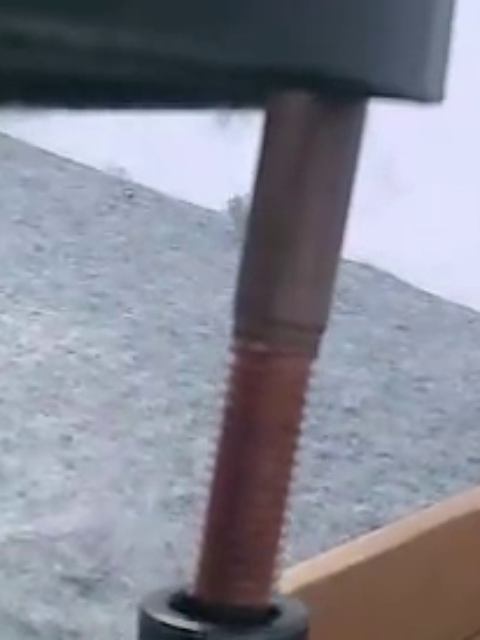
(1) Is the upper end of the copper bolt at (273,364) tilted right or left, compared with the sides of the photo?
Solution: right
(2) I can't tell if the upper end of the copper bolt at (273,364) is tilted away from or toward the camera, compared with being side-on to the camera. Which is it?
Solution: toward the camera
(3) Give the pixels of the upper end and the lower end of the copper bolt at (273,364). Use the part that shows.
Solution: (318,93) and (231,615)
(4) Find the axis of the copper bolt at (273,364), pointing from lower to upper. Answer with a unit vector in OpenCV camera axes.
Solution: (0.15, -0.94, -0.30)
